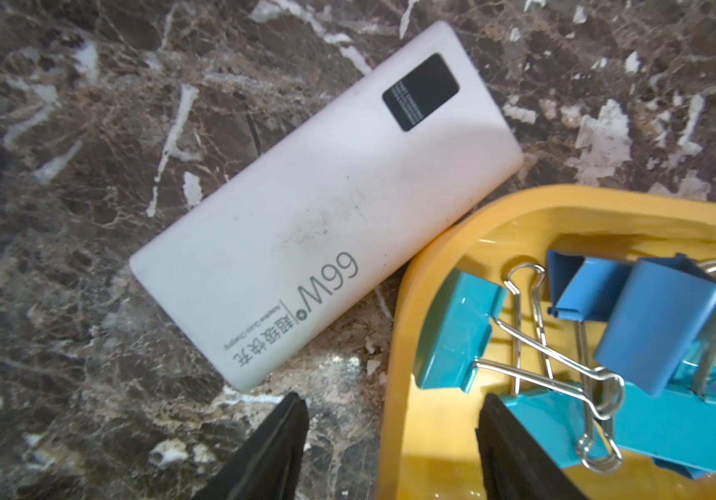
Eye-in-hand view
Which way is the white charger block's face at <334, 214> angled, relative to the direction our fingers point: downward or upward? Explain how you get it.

Normal (right, down, forward): (0.03, 0.09, -1.00)
Fingers: (0.11, -0.46, 0.88)
Result: upward

